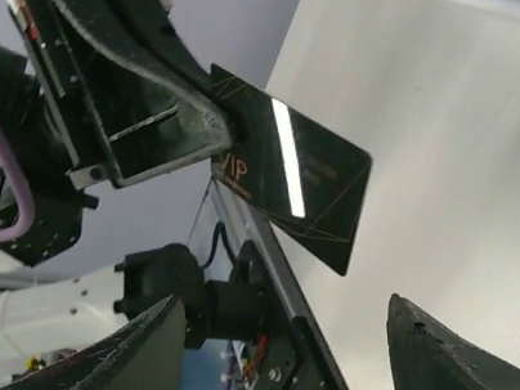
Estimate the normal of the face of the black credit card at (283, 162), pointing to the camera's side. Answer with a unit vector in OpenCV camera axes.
(-0.77, 0.20, -0.61)
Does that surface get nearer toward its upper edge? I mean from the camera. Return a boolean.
True
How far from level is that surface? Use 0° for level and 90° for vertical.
27°
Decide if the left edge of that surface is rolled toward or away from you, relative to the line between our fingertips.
Away
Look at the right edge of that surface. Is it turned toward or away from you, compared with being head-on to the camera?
Toward
